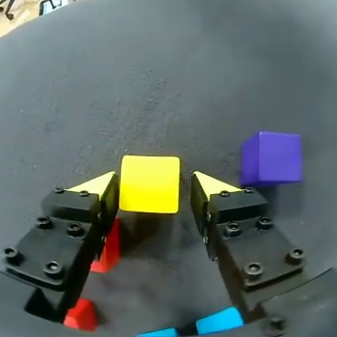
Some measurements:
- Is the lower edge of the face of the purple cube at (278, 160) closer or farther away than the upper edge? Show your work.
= Normal (right, down, forward): [0.00, -0.12, -0.99]
Result: closer
